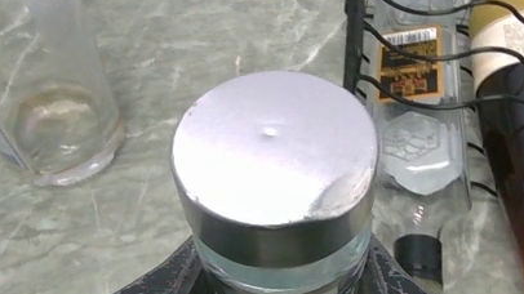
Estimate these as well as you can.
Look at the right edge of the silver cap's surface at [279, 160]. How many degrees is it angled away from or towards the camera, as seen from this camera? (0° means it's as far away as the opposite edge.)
towards the camera by 4 degrees
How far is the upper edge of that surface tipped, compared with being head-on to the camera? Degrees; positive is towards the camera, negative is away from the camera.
-34
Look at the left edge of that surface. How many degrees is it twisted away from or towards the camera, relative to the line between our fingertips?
away from the camera by 1 degree
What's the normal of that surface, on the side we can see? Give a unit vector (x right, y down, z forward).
[-0.09, -0.58, -0.81]
